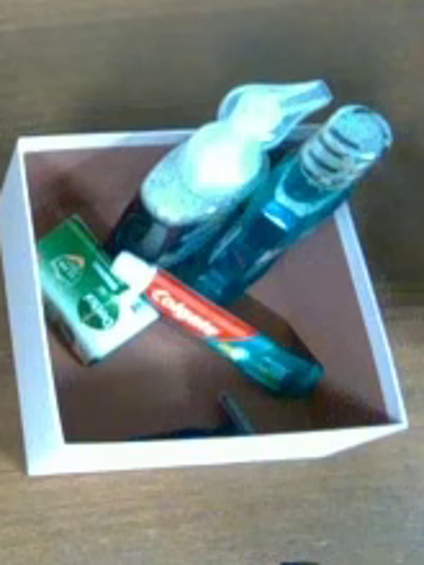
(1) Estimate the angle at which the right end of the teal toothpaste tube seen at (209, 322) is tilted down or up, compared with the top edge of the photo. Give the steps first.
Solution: Ends: right (309, 391); left (116, 258)
Result: 35 degrees down.
